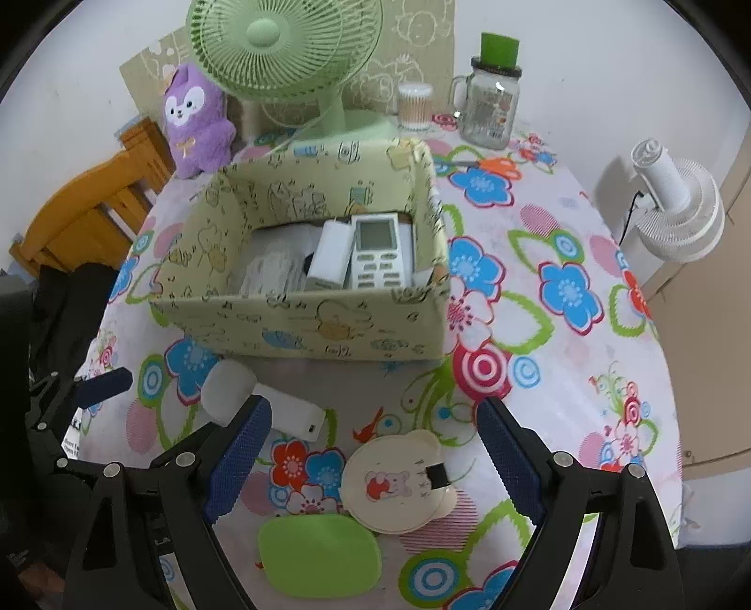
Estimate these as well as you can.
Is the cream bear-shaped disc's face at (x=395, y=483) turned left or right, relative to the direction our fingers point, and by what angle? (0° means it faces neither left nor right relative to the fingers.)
6° left
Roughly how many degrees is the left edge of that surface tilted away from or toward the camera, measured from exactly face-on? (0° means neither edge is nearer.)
0°
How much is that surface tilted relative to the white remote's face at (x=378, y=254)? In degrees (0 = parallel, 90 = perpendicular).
3°
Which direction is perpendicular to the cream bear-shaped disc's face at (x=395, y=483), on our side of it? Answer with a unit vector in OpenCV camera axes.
(-0.07, -0.51, -0.86)
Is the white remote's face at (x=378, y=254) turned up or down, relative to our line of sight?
up
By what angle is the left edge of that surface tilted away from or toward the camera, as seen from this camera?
1° away
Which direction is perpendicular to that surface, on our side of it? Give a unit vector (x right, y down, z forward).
(-0.02, -0.50, -0.86)
